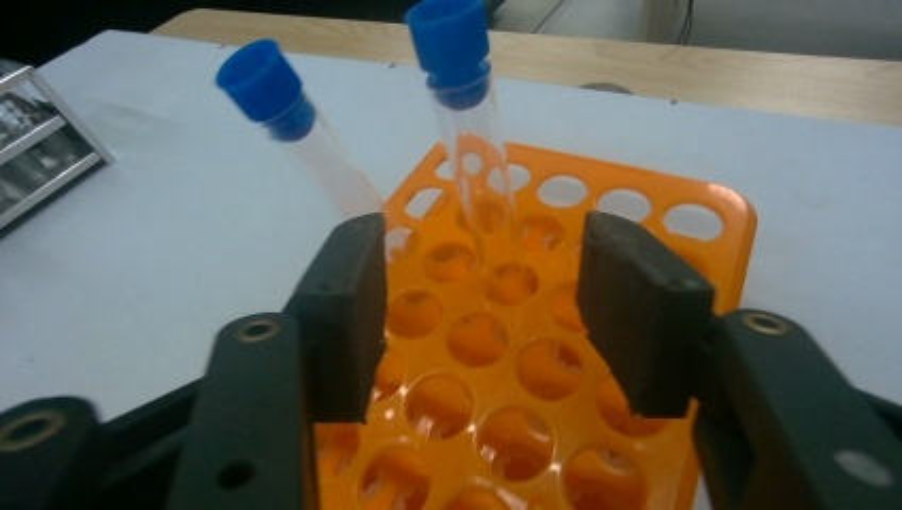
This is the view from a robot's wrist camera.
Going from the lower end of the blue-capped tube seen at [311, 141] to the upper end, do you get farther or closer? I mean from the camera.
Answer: Closer.
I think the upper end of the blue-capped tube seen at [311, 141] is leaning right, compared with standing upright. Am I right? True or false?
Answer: False.
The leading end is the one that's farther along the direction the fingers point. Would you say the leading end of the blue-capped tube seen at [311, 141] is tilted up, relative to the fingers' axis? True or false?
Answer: False.
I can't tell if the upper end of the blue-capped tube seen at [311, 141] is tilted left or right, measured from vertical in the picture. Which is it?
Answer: Left.
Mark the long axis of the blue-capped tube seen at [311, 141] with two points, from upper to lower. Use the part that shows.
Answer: [237, 52] and [374, 219]
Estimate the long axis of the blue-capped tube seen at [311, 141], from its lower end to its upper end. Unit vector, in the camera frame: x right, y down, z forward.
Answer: (-0.26, -0.43, -0.86)
